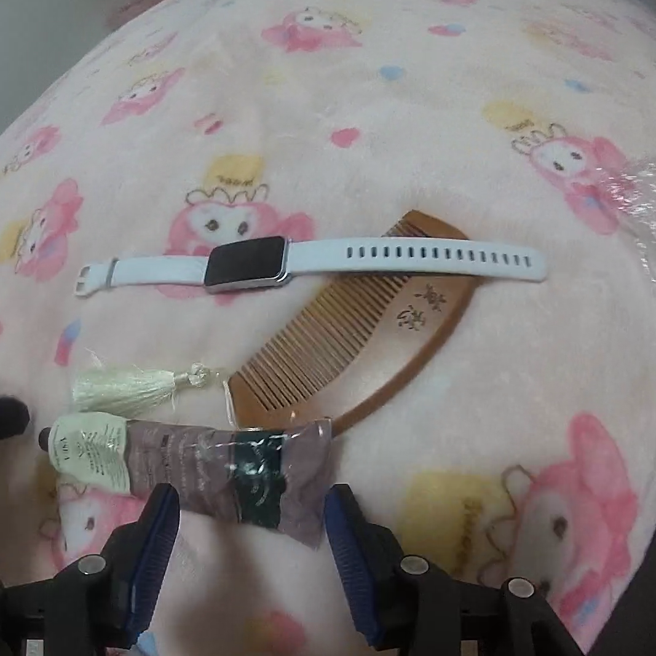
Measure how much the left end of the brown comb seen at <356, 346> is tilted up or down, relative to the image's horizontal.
30° down

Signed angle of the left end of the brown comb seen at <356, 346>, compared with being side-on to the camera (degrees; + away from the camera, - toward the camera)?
-7

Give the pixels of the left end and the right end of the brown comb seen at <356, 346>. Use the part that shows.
<234, 416> and <477, 276>

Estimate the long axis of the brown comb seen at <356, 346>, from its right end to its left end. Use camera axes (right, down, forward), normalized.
x=-0.86, y=0.50, z=-0.07

